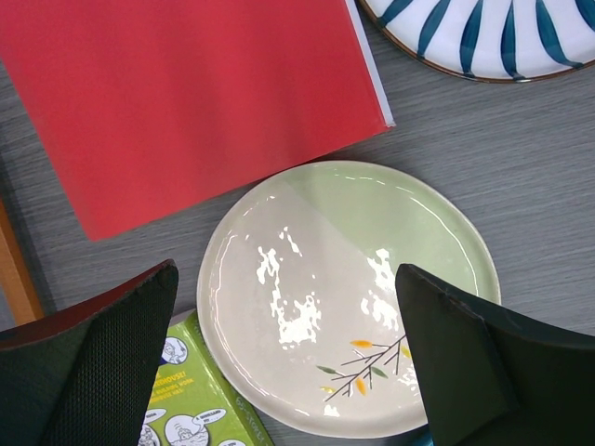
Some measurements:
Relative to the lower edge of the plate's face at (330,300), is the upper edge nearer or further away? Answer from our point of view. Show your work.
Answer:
Normal (right, down, forward): (-0.15, 0.22, -0.96)
Result: nearer
